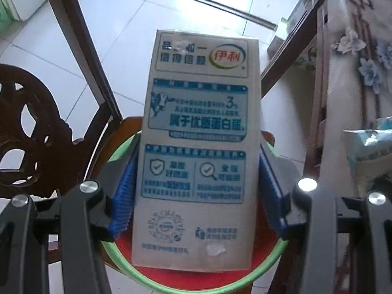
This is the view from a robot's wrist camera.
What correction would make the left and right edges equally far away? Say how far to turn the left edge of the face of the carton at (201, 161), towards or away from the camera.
turn it 4° away from the camera
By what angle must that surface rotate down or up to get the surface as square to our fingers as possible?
turn it 33° down
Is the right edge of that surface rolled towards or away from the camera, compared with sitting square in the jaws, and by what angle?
3° away
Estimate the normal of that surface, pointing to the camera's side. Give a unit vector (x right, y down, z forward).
[0.05, -0.03, -1.00]
